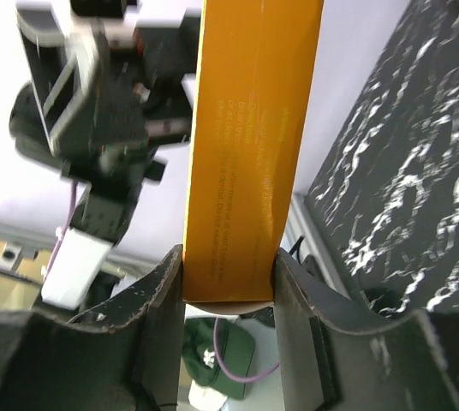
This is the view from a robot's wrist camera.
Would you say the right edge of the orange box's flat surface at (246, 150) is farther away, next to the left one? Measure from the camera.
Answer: yes
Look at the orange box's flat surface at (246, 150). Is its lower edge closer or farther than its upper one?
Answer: farther
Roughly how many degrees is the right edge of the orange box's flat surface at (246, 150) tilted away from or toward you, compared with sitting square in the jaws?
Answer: away by 7 deg
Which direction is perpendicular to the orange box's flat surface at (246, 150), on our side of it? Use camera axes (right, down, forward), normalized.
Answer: [0.10, 0.30, -0.95]
